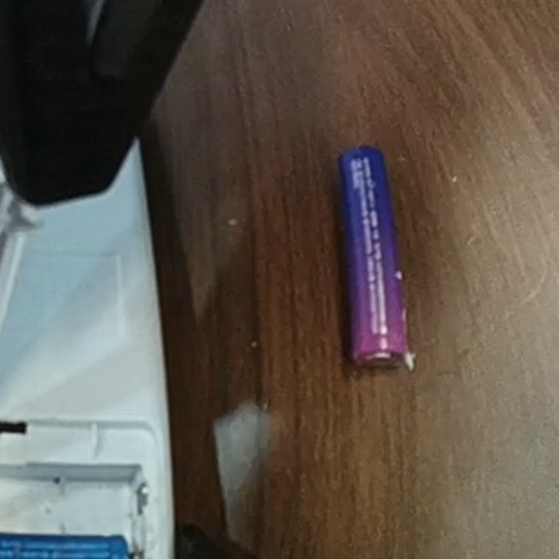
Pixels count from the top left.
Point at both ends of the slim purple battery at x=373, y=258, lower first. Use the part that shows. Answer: x=380, y=369 and x=357, y=147
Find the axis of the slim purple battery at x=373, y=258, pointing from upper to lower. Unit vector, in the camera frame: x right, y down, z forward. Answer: (0.03, 0.91, -0.40)
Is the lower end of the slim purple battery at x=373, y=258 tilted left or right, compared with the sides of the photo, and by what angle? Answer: Right by 6°
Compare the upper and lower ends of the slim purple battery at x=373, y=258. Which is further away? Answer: Upper
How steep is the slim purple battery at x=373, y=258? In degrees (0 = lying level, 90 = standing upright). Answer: 0°
